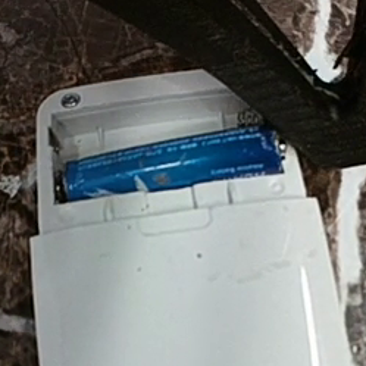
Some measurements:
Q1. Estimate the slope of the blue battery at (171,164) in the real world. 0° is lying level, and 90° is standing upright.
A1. 3°.

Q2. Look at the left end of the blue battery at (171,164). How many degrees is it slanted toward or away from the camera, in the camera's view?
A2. Away from the camera by 2°.

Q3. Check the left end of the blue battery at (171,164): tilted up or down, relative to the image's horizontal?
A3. Down.

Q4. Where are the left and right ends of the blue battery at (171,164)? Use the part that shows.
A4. (62,186) and (280,148)

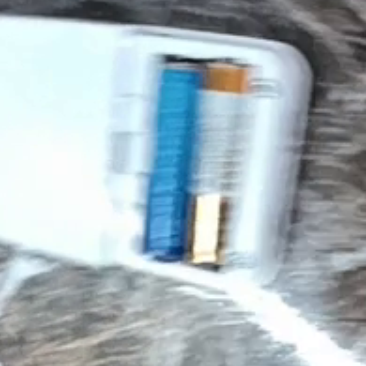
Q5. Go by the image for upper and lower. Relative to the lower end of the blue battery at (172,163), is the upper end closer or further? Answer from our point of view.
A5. Closer.

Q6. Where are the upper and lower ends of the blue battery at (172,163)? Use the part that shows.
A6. (181,64) and (164,261)

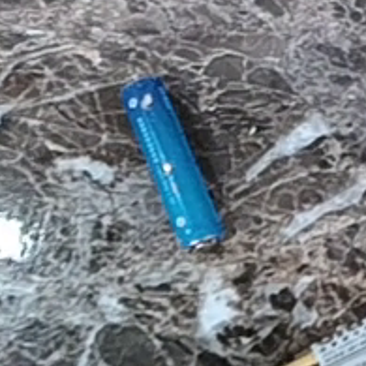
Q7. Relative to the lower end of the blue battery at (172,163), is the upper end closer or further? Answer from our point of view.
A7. Further.

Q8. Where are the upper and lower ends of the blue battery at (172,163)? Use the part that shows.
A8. (137,80) and (206,246)

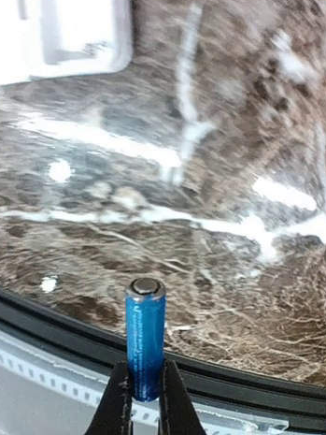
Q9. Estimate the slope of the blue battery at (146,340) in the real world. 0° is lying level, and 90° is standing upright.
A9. 12°.

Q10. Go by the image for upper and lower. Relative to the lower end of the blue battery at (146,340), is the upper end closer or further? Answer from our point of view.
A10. Closer.

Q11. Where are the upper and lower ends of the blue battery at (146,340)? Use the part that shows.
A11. (145,278) and (147,401)

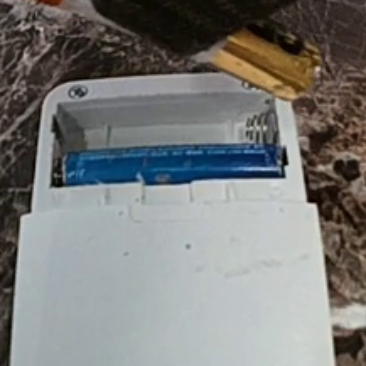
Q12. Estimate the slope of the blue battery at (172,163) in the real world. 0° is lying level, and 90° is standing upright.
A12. 5°.

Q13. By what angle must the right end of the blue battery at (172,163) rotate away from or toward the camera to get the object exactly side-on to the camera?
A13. Turn it away from the camera by 3°.

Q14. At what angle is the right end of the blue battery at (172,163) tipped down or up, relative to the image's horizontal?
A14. Up by 2°.

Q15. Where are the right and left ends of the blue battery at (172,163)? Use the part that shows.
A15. (282,162) and (63,170)

